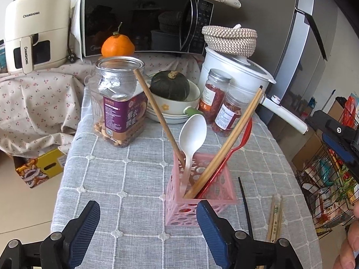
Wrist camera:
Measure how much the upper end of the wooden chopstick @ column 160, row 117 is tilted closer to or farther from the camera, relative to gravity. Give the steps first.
Ends: upper column 135, row 69; lower column 184, row 166
Axis, lower to upper (right, down, forward): [-0.36, -0.81, -0.46]
Up: [0.24, -0.74, -0.63]
Result: 10 degrees farther from the camera
